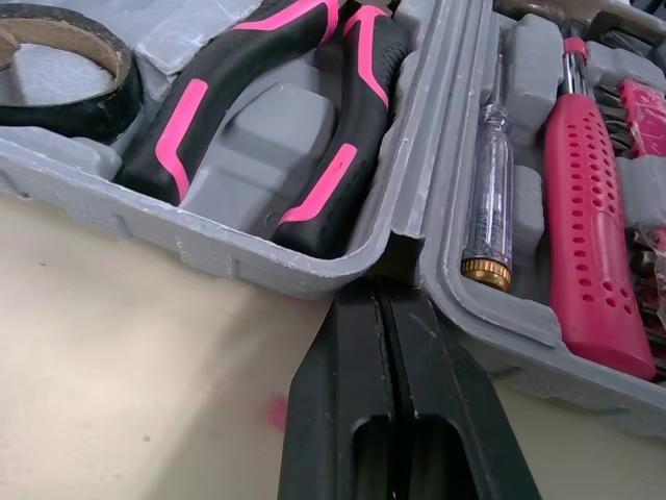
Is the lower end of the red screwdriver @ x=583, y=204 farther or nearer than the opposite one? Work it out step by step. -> Ends: lower x=601, y=376; upper x=564, y=27
Axis, upper to lower (right, down, forward): (-0.28, 0.77, -0.57)
Result: Nearer
